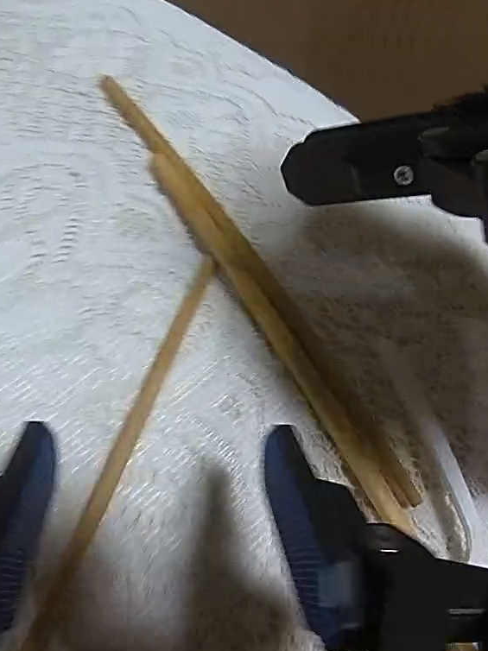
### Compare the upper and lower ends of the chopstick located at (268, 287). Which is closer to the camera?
lower

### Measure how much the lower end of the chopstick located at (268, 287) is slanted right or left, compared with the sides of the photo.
right by 36 deg

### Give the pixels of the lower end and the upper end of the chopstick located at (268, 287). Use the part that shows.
(417, 505) and (104, 76)

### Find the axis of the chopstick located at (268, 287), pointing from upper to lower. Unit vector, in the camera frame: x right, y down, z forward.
x=0.53, y=0.78, z=-0.32

